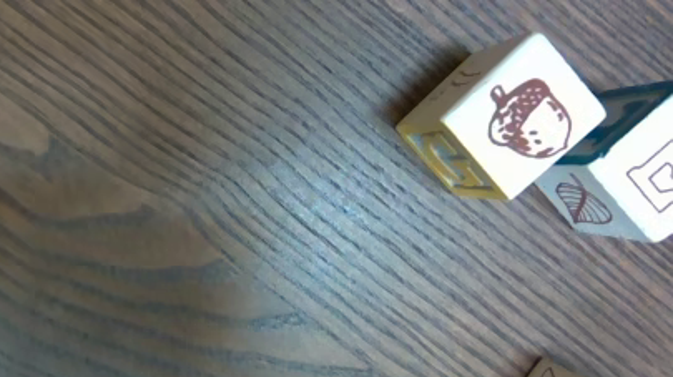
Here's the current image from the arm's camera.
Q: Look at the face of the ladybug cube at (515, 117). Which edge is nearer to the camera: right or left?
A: left
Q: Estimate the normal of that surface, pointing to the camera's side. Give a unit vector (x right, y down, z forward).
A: [0.26, 0.02, -0.96]
